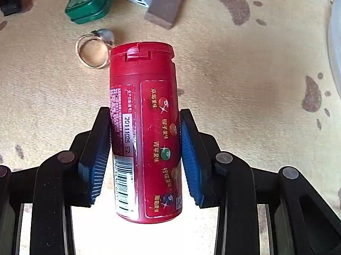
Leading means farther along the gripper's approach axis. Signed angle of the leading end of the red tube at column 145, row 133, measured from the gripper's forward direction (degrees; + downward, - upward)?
-62
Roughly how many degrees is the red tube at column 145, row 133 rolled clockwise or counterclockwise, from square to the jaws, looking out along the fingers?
CCW by 3°
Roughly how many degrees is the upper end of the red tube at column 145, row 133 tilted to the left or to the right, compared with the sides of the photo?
left by 3°
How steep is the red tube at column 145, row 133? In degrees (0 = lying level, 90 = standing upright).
7°
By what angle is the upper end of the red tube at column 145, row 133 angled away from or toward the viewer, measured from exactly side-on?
toward by 8°
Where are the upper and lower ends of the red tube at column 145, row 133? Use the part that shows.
column 140, row 42 and column 149, row 223
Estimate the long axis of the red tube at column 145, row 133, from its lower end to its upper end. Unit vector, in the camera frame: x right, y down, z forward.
[-0.06, -0.99, -0.10]
